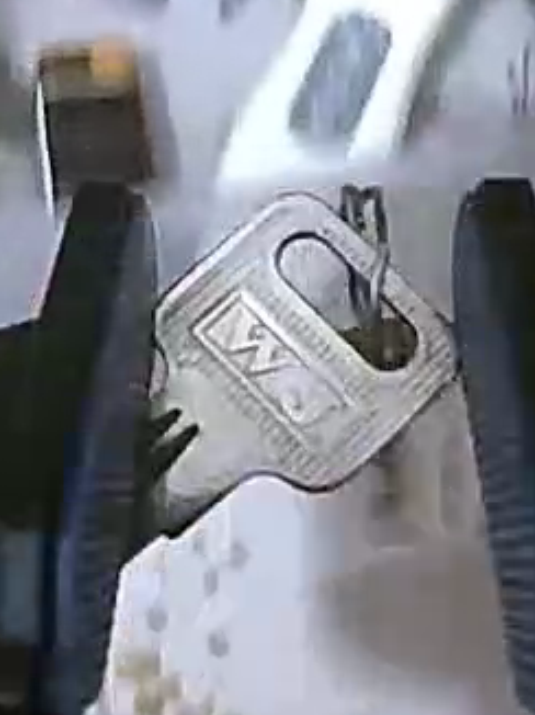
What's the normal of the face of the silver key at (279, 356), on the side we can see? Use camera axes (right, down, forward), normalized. [-0.06, -0.29, -0.96]
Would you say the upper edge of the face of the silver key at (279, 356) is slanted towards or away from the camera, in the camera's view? Away.
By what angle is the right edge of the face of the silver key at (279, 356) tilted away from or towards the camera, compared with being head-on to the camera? Towards by 3 degrees.
